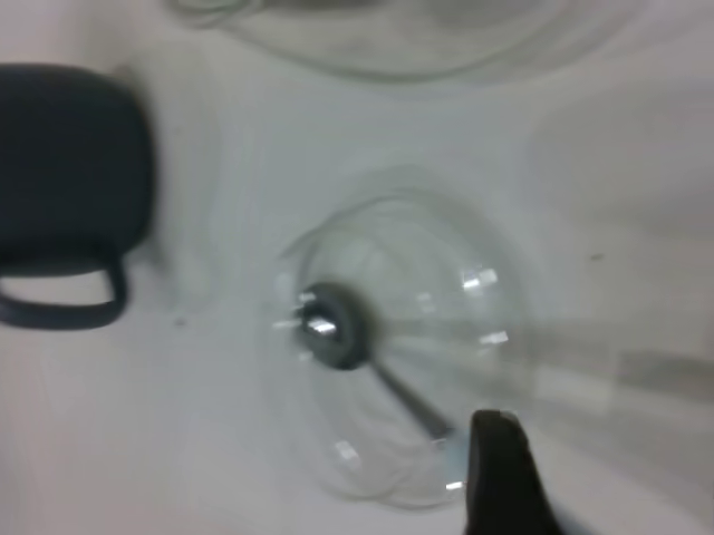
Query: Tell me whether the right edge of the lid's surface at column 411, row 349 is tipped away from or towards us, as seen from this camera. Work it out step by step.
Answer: Normal (right, down, forward): x=-0.73, y=0.08, z=-0.68
Result: Towards.
